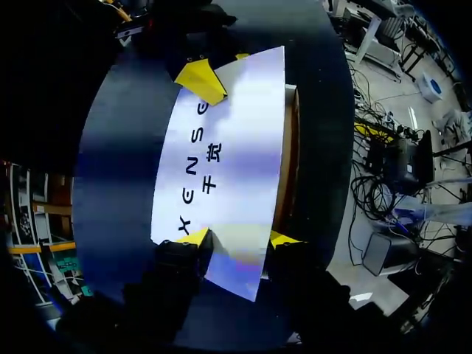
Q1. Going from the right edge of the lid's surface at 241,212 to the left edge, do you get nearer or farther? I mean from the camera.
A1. farther

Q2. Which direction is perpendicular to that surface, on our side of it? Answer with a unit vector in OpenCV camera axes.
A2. x=-0.57, y=-0.14, z=-0.81

